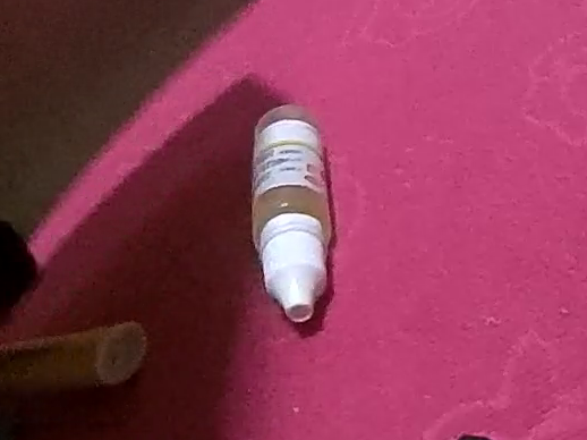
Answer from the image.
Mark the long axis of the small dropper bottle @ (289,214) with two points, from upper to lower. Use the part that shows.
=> (287,104) and (300,322)
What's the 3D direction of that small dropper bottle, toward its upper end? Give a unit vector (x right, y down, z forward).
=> (-0.06, -0.77, 0.64)
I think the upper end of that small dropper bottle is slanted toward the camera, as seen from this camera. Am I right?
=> No
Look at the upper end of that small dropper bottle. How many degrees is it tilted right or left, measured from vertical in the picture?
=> Left by 3 deg
